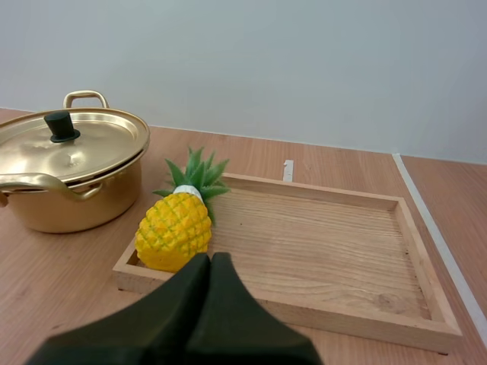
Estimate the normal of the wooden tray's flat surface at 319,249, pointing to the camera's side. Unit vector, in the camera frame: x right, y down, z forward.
x=0.03, y=-0.81, z=-0.58

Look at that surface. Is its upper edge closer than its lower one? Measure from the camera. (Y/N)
N

